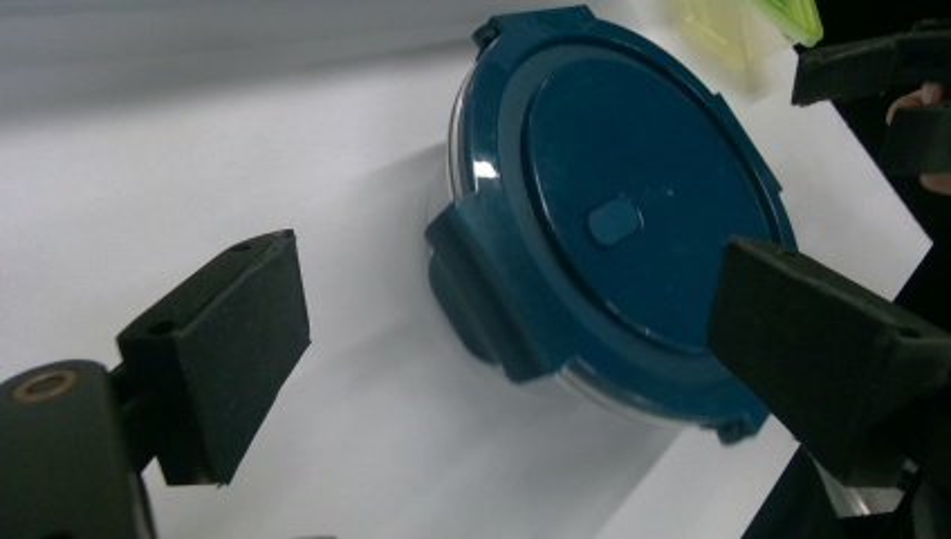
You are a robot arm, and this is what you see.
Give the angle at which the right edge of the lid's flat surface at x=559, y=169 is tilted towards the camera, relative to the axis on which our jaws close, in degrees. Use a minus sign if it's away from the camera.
-27
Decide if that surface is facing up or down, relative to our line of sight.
Up
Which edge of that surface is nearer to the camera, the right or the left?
Left
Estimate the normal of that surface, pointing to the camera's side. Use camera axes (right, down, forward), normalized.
(0.45, -0.33, -0.83)
